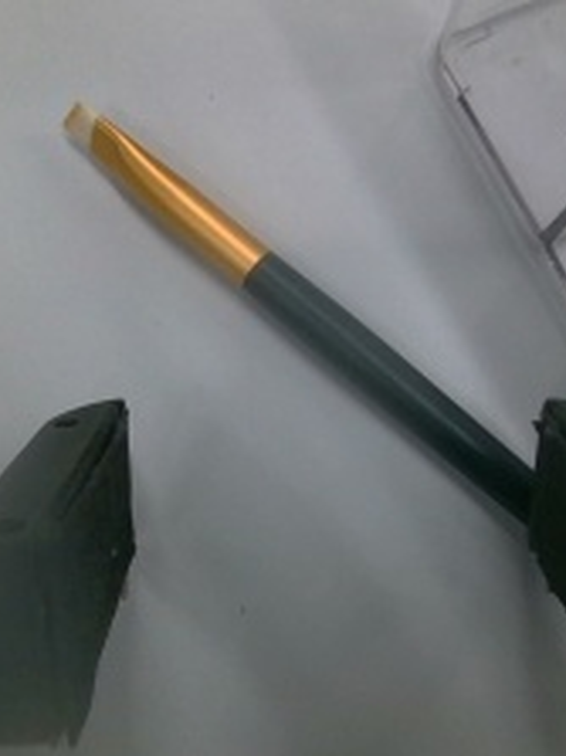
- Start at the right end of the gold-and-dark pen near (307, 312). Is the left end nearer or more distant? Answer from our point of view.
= More distant.
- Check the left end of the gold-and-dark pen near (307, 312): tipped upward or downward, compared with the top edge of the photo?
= Up.
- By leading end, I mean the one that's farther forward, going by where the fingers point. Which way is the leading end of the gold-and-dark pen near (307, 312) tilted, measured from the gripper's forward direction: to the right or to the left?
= Left.
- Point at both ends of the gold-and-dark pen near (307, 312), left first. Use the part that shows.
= (69, 116) and (538, 503)
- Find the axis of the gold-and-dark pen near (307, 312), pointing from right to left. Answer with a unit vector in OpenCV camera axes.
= (-0.76, -0.64, 0.10)
